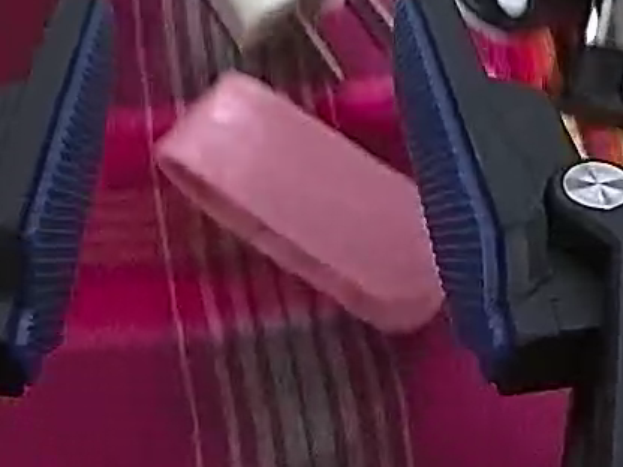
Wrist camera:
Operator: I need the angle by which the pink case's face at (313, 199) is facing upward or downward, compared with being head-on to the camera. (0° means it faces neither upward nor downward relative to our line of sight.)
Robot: Up by 18°
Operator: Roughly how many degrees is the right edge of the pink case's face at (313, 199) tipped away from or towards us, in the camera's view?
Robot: Away by 4°
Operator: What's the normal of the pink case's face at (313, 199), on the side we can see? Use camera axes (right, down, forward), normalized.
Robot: [0.07, -0.27, -0.96]
